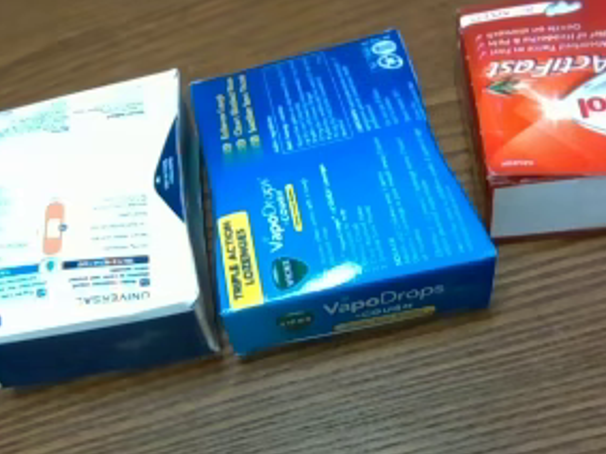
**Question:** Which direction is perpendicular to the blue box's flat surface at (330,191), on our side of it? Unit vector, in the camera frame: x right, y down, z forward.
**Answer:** [-0.12, -0.63, -0.77]

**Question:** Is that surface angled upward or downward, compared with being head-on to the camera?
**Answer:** Upward

